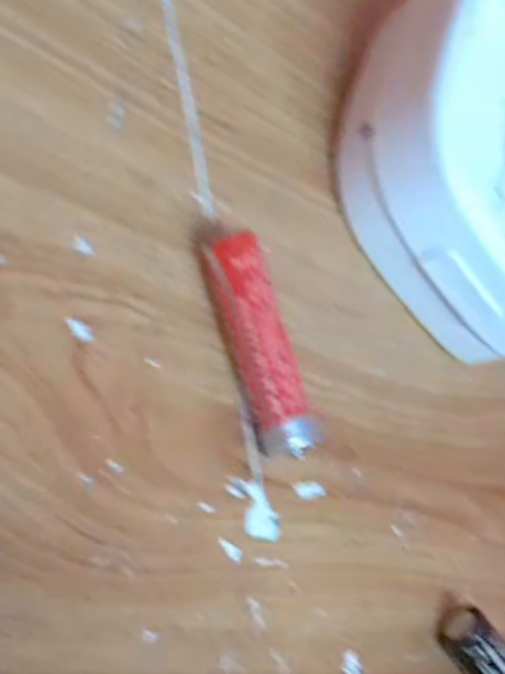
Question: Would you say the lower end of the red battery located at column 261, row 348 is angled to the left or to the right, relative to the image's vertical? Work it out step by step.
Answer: Ends: lower column 295, row 457; upper column 226, row 233
Result: right

